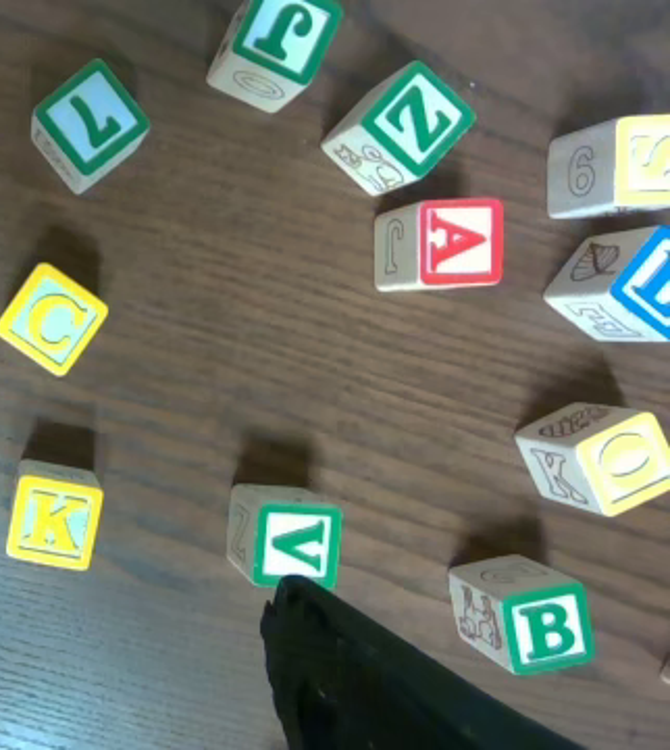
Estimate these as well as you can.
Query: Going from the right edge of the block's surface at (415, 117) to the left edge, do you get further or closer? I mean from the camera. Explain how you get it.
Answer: Normal (right, down, forward): x=0.40, y=0.06, z=-0.91
Result: closer
